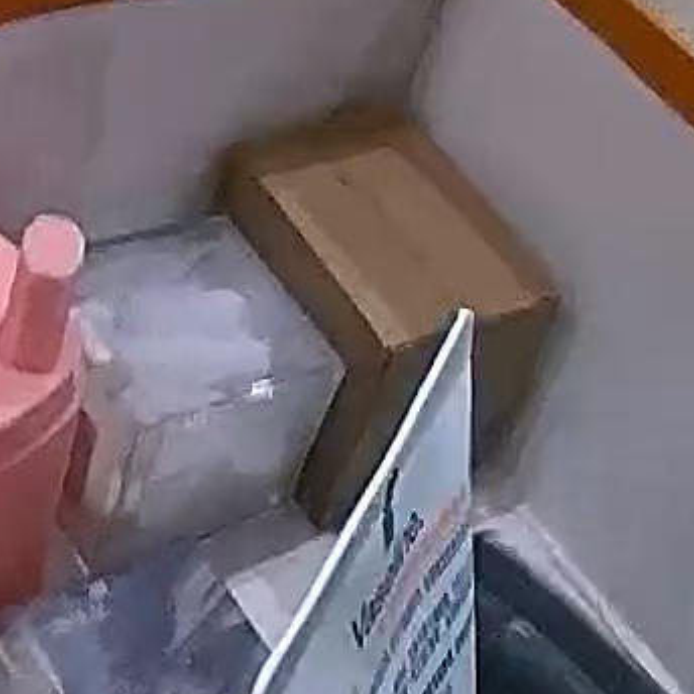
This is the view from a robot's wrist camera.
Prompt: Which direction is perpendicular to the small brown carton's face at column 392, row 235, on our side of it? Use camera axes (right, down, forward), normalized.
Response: (0.25, -0.64, -0.73)

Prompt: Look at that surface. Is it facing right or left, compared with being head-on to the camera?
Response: Right

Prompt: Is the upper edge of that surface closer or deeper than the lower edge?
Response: Deeper

